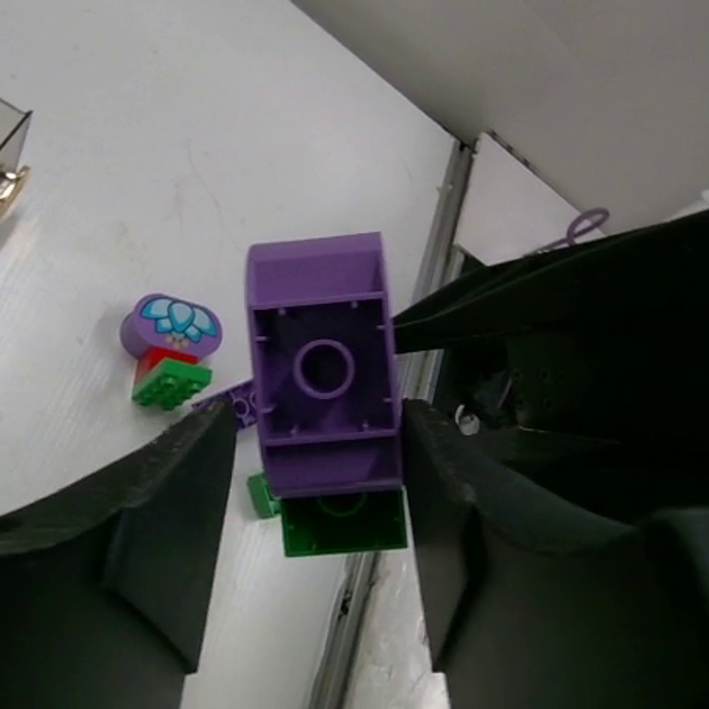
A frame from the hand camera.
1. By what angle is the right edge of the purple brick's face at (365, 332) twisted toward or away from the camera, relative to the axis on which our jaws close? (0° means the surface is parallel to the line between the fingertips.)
toward the camera by 3 deg
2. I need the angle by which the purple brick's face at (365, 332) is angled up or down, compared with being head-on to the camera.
0 deg
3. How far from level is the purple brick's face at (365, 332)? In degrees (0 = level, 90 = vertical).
42 deg
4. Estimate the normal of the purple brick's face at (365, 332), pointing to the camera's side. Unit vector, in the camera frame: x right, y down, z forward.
(-0.02, 0.03, -1.00)
